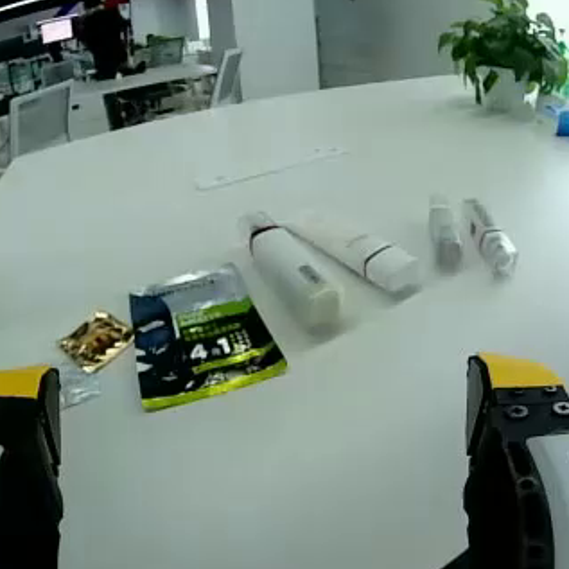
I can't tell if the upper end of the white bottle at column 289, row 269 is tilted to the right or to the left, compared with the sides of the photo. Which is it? Left.
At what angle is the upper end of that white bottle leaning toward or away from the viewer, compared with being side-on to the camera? 47 deg away.
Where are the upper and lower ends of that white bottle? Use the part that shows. column 246, row 213 and column 331, row 324
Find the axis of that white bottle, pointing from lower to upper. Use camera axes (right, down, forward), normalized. (-0.42, -0.59, 0.69)
